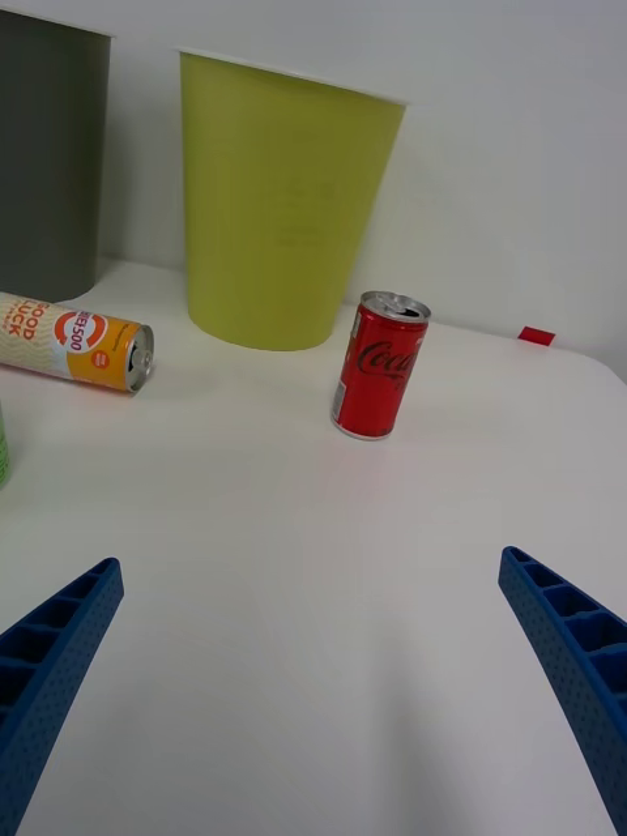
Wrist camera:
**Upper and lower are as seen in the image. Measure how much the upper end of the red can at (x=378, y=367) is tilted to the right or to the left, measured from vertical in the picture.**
Right by 14 degrees

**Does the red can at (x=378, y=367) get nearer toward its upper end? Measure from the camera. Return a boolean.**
True

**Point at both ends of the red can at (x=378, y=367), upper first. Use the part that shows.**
(x=396, y=294) and (x=360, y=437)

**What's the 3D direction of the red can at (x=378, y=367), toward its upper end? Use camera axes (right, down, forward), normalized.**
(0.15, -0.83, -0.54)

